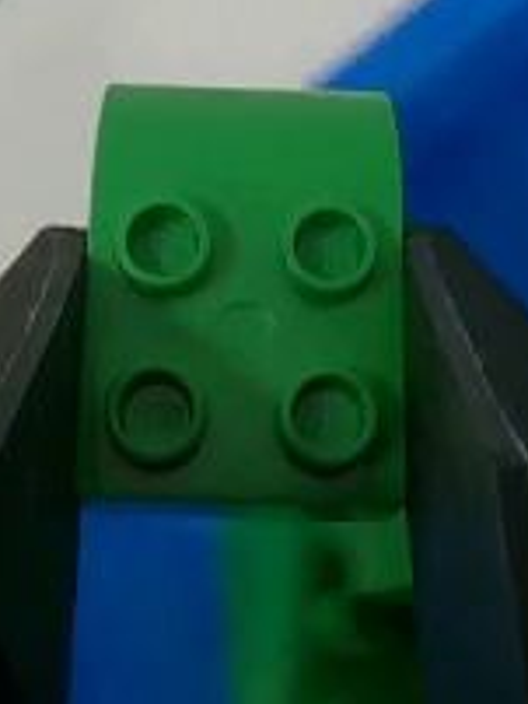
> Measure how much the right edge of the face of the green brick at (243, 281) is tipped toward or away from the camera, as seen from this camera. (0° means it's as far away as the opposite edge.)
2 degrees away.
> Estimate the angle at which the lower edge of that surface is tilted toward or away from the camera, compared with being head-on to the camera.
23 degrees toward.
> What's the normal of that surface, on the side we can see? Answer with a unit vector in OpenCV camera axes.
x=0.05, y=-0.34, z=-0.94
